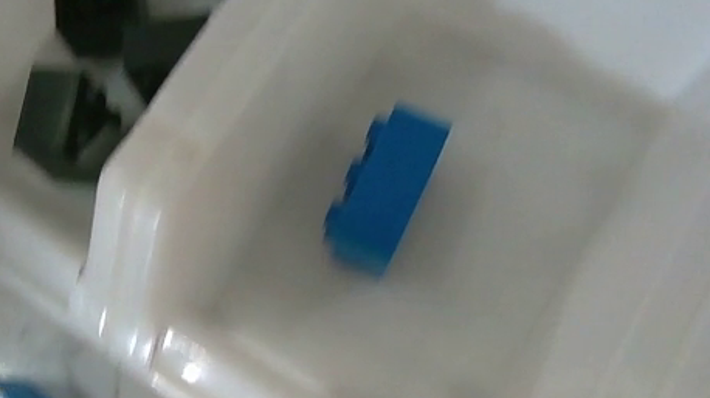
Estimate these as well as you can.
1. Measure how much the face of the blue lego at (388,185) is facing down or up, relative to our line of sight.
Up by 16 deg
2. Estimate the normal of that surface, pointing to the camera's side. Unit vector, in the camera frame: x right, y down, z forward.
x=0.14, y=-0.25, z=-0.96
